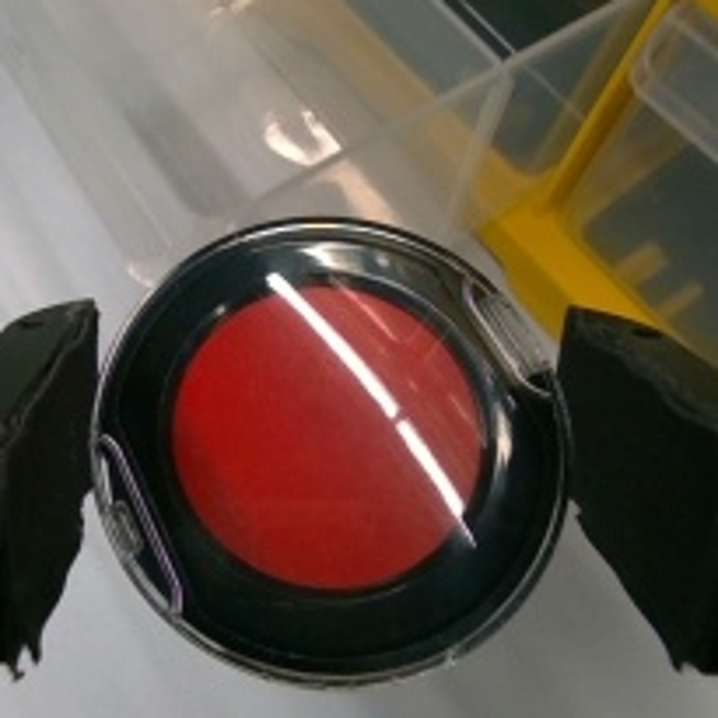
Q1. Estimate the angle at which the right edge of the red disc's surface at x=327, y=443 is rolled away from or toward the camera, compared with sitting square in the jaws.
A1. Toward the camera by 3°.

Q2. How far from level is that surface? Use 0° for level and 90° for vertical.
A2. 5°.

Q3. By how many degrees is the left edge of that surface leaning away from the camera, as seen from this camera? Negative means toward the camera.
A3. -3

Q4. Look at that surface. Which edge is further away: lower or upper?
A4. The upper edge.

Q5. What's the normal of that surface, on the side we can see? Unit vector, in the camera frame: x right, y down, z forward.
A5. x=0.08, y=-0.27, z=-0.96

